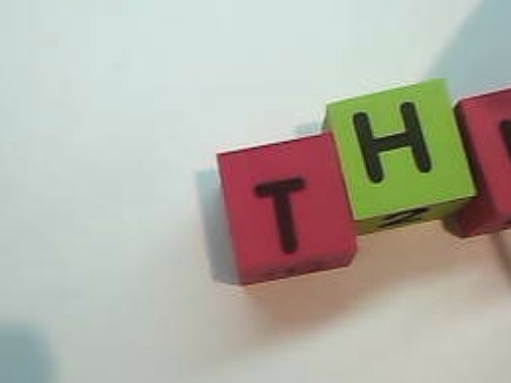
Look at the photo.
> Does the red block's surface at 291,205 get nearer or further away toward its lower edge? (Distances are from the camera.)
Nearer.
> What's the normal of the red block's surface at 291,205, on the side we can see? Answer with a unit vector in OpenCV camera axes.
[-0.02, -0.22, -0.98]
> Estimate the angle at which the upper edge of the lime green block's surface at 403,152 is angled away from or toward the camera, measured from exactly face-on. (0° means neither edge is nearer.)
15 degrees away.
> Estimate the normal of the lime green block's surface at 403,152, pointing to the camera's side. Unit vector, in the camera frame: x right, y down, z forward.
[-0.03, -0.21, -0.98]
